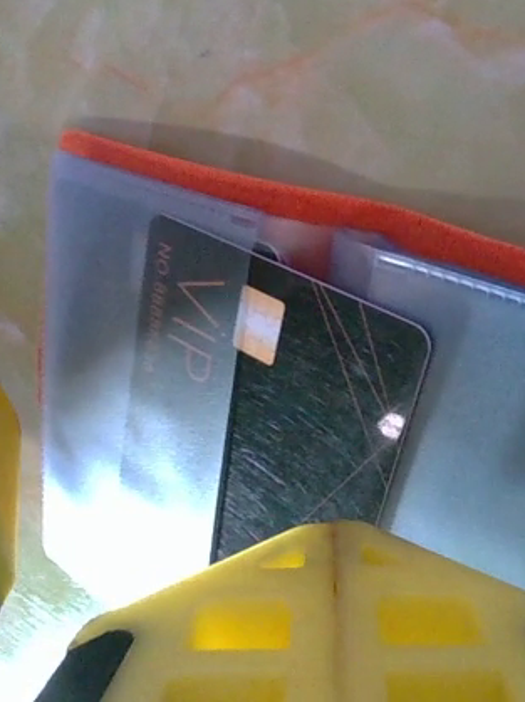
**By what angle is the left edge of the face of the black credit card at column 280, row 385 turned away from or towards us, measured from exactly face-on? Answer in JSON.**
{"direction": "away", "degrees": 40}

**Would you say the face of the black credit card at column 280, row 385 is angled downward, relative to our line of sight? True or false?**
true

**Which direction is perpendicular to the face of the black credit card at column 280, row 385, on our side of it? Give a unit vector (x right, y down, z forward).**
x=-0.63, y=0.26, z=-0.73

